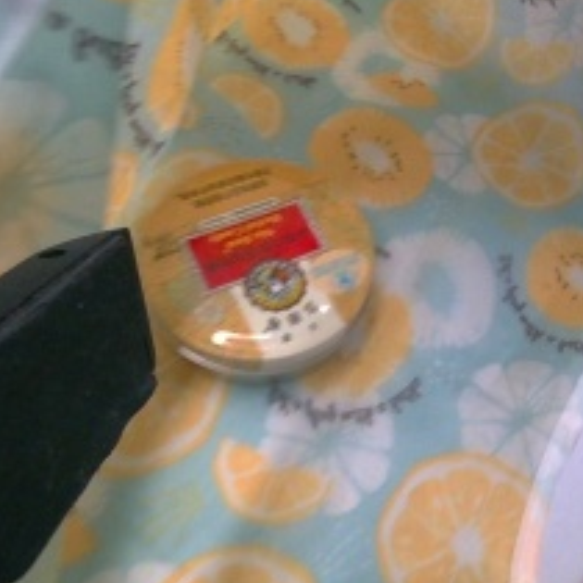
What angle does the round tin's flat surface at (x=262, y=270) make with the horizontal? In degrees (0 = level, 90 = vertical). 2 deg
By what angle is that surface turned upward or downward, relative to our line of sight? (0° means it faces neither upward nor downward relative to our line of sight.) upward by 28 deg
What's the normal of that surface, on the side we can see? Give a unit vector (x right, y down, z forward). [0.03, -0.44, -0.90]
